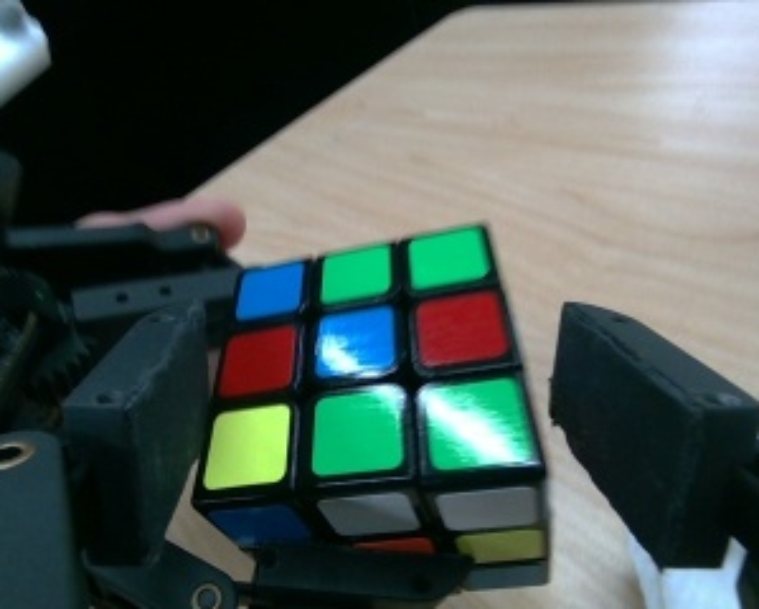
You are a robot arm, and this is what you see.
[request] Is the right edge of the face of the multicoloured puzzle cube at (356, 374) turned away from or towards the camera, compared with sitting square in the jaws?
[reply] towards
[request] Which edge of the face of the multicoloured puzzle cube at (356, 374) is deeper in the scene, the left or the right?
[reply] left
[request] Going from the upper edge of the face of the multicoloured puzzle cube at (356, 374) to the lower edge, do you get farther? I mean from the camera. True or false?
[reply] false
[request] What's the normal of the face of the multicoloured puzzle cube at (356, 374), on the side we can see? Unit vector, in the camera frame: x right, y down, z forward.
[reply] [-0.18, -0.72, -0.68]
